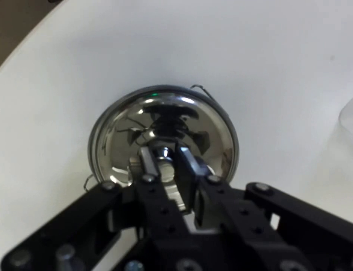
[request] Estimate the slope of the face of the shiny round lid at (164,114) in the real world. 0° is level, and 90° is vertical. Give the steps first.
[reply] Normal (right, down, forward): (0.13, 0.31, -0.94)
Up: (0.14, 0.36, -0.92)
Result: 3 degrees
